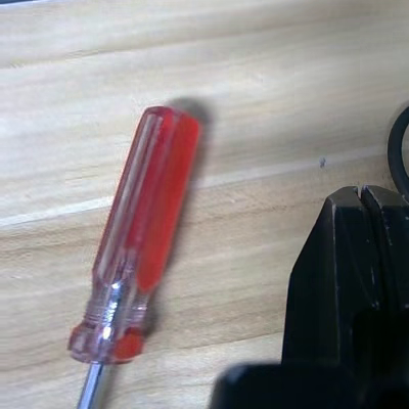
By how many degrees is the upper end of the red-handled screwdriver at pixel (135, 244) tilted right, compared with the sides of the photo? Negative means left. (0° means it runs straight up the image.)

15

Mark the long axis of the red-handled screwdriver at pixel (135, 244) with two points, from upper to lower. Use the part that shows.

(172, 108) and (91, 408)

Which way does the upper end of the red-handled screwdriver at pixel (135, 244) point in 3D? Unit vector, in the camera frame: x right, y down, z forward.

(0.21, -0.97, 0.12)

